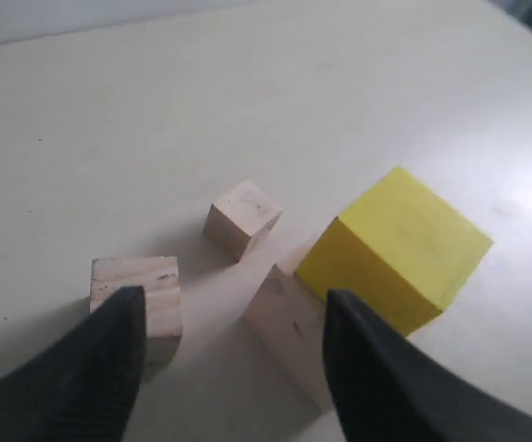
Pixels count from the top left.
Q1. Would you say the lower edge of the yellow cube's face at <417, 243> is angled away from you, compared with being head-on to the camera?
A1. No.

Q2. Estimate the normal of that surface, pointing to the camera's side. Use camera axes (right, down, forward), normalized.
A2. [0.28, -0.55, -0.78]

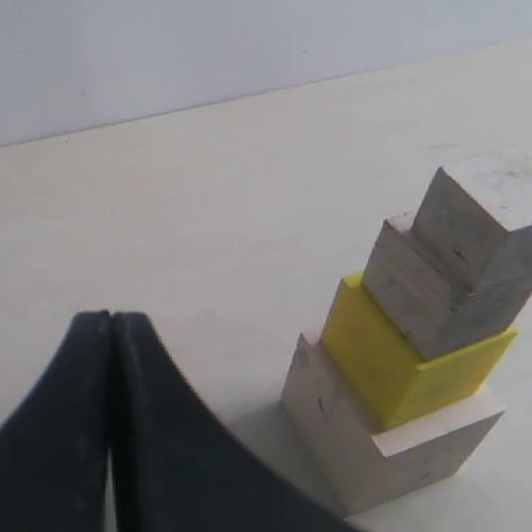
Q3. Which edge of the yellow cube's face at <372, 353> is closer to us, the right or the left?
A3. Right.

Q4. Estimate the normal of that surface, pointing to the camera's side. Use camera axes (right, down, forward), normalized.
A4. [-0.85, 0.30, -0.43]

